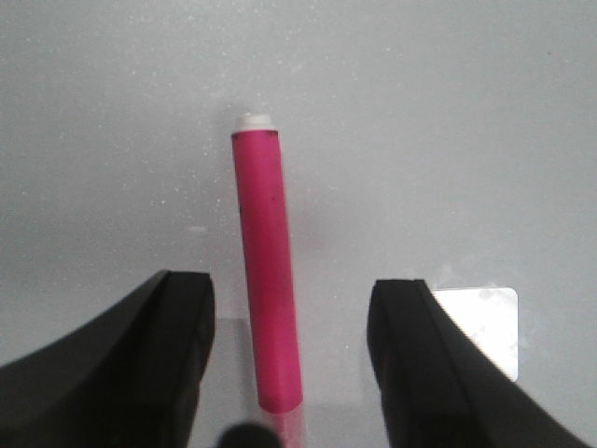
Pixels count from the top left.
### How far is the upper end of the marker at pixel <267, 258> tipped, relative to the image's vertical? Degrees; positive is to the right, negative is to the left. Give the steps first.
Ends: upper <252, 114>; lower <282, 414>
Result: -6

